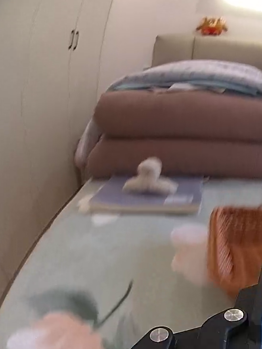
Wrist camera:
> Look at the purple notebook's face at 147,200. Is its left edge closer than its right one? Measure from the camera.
No
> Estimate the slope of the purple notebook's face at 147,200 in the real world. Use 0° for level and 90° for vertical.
2°
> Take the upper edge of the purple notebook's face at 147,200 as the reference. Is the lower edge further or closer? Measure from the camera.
Closer
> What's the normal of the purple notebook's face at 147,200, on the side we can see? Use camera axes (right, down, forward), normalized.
x=-0.09, y=-0.93, z=-0.36
